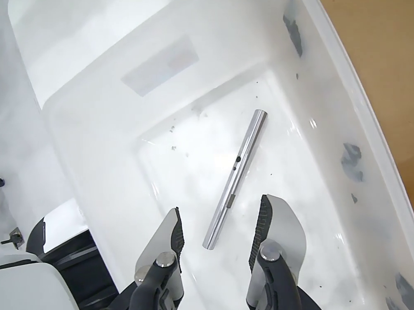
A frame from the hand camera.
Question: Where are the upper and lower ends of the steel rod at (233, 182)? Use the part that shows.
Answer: (261, 110) and (206, 249)

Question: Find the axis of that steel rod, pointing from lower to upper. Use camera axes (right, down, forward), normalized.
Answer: (0.35, -0.94, 0.01)

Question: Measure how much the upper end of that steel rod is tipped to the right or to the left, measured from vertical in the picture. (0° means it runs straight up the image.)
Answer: 21 degrees right

